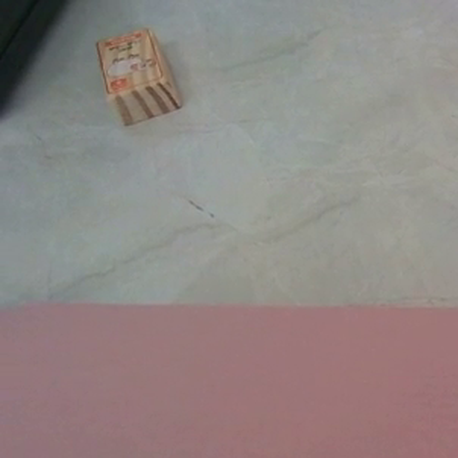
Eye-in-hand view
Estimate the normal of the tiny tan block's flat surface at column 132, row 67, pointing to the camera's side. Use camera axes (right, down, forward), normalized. x=-0.36, y=-0.71, z=-0.61
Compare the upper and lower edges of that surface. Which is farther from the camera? The upper edge
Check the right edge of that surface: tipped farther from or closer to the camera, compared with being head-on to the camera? Closer to the camera
